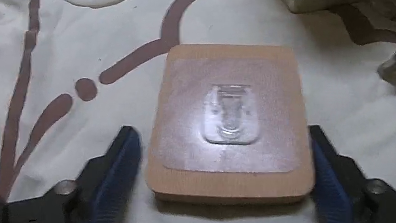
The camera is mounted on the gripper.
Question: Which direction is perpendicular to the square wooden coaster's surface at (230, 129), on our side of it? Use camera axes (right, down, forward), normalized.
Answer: (-0.09, -0.49, -0.87)

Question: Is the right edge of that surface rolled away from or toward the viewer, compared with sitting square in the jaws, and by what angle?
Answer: 3° toward.

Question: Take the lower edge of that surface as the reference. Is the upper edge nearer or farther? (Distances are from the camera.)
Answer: Farther.

